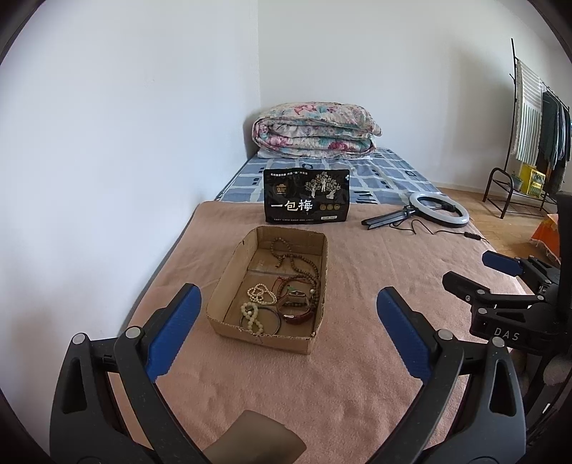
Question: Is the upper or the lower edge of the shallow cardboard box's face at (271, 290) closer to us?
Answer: Lower

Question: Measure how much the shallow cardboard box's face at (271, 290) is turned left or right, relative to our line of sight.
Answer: Left by 6°

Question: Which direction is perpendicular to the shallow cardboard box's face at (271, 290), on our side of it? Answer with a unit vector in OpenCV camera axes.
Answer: [-0.03, -0.82, -0.57]

